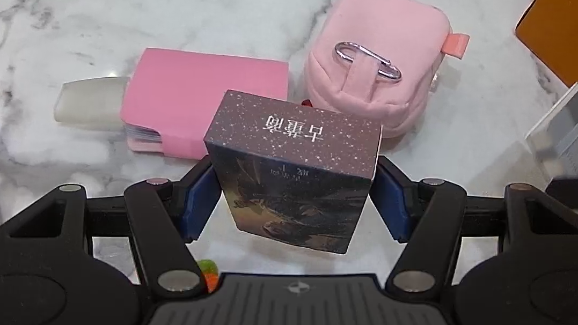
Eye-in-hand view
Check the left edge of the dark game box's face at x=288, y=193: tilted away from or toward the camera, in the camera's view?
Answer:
away
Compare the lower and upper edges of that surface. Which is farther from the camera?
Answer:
lower
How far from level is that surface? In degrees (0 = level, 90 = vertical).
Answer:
83°
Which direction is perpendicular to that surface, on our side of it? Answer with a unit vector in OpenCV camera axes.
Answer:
x=-0.24, y=0.82, z=-0.52
